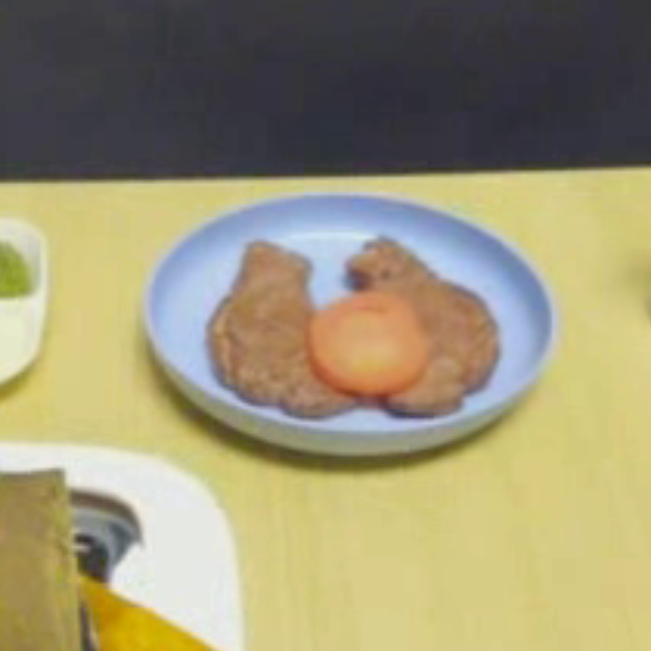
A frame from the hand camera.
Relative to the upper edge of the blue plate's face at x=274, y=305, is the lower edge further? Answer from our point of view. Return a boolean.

false

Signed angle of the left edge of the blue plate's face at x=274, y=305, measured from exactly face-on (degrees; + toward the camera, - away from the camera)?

2

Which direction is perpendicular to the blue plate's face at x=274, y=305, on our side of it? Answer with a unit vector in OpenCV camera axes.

(0.06, -0.75, -0.66)

